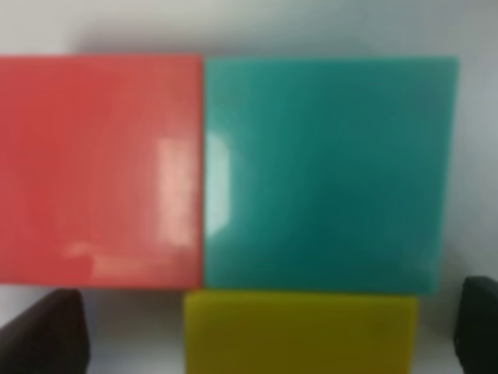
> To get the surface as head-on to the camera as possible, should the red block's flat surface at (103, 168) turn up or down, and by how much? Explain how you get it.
Normal (right, down, forward): [-0.07, 0.17, -0.98]
Result: turn it up by 8°
